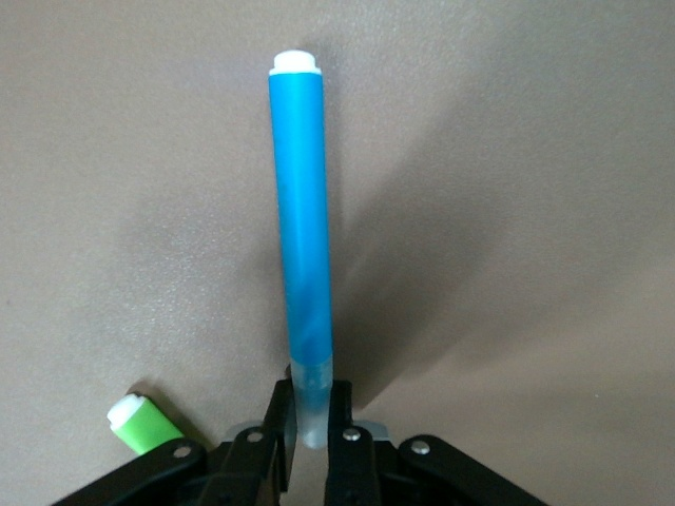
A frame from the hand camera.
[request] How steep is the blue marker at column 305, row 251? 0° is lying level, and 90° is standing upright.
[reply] 4°
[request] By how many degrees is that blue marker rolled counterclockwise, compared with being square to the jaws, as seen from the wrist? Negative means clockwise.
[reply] 1
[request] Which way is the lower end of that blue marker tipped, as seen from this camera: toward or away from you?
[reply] away
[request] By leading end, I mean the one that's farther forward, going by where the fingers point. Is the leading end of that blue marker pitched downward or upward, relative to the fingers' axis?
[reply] down
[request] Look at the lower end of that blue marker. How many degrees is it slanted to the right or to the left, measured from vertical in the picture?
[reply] 4° right
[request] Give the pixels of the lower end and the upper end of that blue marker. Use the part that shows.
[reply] column 318, row 448 and column 292, row 51
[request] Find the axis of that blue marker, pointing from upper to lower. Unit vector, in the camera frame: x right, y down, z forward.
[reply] (0.03, 0.93, 0.36)
